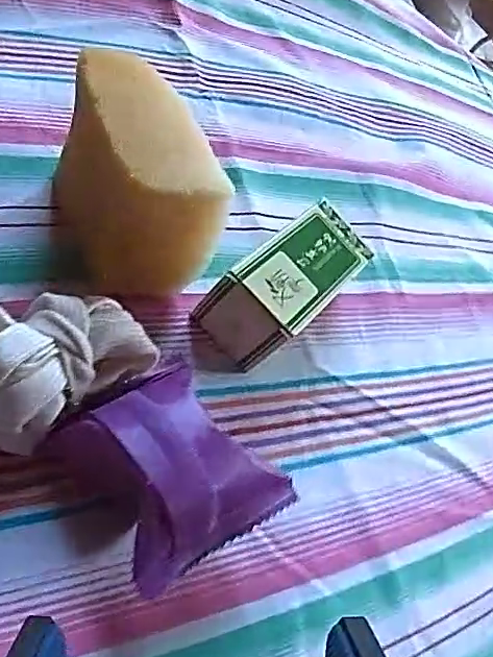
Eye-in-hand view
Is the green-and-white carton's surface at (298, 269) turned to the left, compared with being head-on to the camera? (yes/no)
no
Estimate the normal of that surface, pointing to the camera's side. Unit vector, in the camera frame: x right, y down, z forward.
(0.50, -0.46, -0.73)
